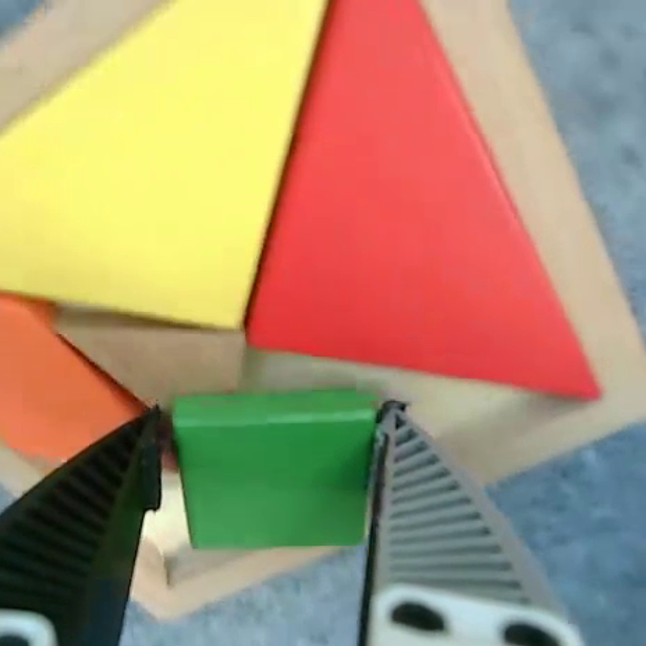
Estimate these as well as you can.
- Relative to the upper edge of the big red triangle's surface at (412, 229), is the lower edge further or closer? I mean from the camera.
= Further.
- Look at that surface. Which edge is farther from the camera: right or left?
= The right edge.
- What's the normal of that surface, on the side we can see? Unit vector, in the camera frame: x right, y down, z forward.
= [0.16, 0.48, -0.86]
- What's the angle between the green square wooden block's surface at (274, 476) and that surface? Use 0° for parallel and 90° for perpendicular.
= 2°.
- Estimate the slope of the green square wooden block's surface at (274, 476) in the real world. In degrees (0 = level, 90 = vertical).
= 0°.
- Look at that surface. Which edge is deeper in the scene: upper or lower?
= The lower edge.
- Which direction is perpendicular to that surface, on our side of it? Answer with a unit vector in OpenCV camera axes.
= [0.14, 0.50, -0.85]
